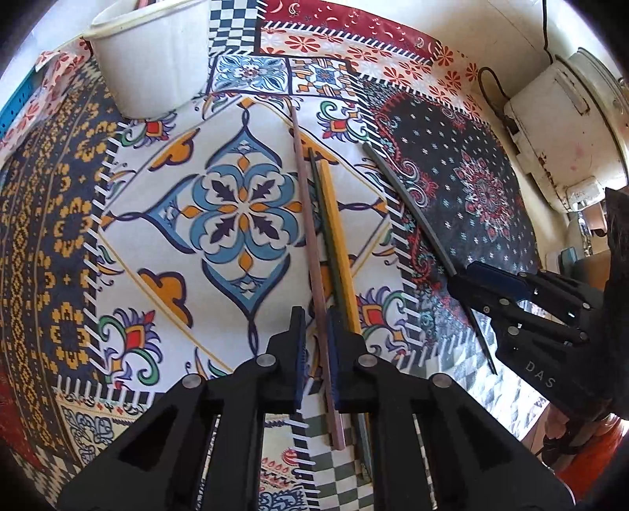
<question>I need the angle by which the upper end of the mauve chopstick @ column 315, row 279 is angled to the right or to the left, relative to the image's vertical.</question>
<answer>To the left by 7 deg.</answer>
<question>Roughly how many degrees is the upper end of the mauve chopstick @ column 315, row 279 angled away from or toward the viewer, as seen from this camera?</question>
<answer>Away from the viewer by 10 deg.</answer>
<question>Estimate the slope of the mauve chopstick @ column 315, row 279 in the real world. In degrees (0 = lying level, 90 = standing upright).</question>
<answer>0 deg.</answer>
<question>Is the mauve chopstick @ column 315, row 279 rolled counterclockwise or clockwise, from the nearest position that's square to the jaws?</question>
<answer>Counterclockwise.</answer>
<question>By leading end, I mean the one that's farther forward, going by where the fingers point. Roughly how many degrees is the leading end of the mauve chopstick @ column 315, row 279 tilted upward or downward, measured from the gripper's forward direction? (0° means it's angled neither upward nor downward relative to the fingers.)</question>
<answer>Upward by 62 deg.</answer>
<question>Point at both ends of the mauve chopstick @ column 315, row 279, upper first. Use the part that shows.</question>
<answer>column 294, row 106 and column 337, row 450</answer>
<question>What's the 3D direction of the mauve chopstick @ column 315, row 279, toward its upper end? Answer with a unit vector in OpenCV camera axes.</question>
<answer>(-0.12, -0.97, 0.20)</answer>
